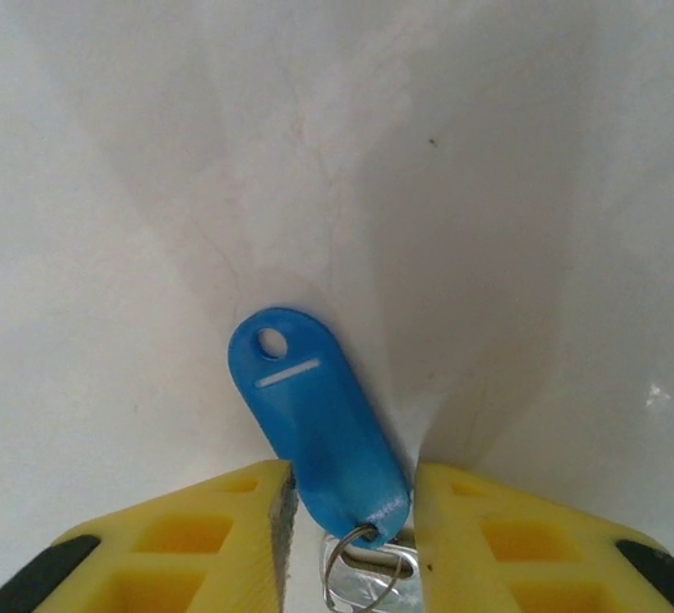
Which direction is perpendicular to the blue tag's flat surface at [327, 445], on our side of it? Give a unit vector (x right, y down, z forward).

(-0.21, 0.32, -0.92)

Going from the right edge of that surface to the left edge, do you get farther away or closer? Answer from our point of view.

Farther away

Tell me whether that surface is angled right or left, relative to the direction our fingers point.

Left

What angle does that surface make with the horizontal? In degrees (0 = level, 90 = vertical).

5°

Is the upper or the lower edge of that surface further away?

The lower edge

